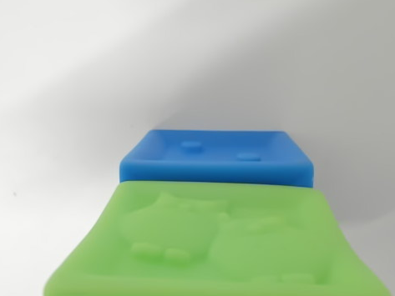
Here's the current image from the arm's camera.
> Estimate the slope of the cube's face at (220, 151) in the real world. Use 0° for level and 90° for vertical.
90°
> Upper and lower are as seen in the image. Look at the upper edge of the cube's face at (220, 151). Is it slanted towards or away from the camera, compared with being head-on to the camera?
Away from the camera
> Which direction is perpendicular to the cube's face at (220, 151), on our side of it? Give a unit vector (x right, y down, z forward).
x=0.01, y=-0.98, z=-0.21
